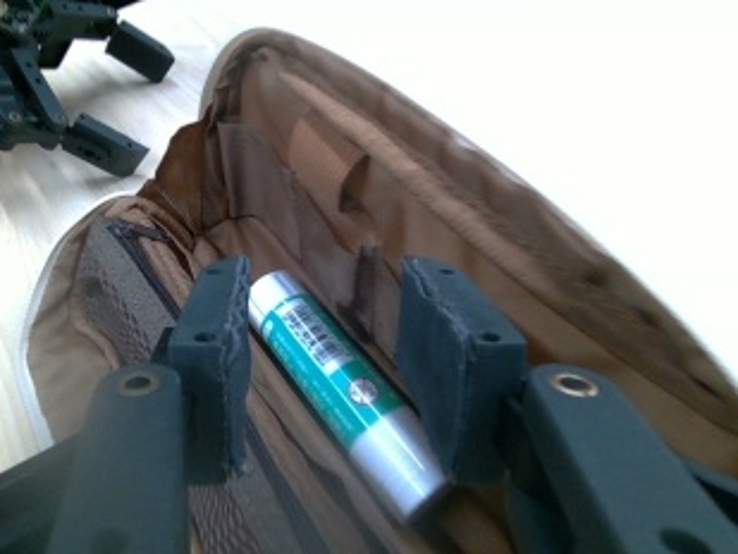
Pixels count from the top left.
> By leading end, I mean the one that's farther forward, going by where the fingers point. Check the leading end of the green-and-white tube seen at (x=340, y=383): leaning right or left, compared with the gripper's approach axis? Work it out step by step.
Ends: upper (x=261, y=278); lower (x=428, y=501)
Axis, lower to upper (right, down, forward): [-0.60, -0.65, 0.48]
Fingers: [-0.16, -0.33, 0.93]
Result: Left
